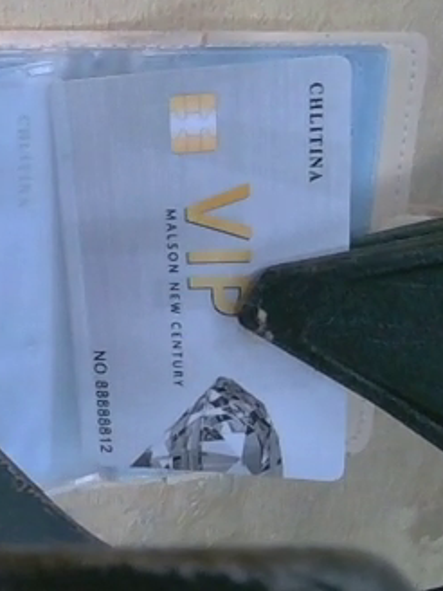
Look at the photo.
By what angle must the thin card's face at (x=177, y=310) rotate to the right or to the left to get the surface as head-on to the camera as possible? turn it 7° left
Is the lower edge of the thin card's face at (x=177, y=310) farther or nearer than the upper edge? farther
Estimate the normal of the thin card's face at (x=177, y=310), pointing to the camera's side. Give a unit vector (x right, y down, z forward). [0.17, 0.26, -0.95]
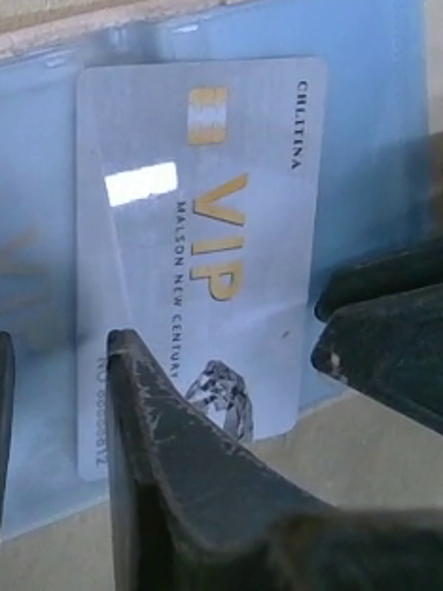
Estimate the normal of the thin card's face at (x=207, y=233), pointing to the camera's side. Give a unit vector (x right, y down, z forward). [0.45, 0.35, -0.83]
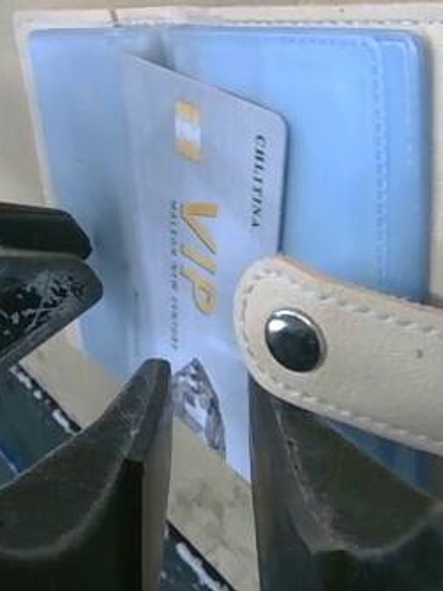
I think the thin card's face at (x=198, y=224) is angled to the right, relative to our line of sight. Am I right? no
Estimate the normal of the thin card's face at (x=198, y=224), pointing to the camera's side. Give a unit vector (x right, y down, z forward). [-0.83, 0.21, -0.52]
